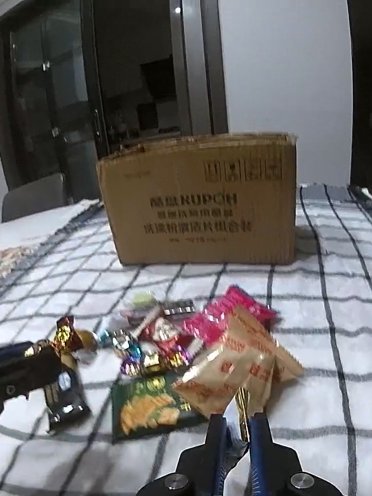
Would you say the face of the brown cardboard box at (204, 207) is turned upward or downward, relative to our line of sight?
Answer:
downward
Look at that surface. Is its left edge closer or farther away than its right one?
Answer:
farther away
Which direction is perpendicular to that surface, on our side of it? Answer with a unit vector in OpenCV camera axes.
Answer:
x=-0.28, y=0.47, z=-0.84
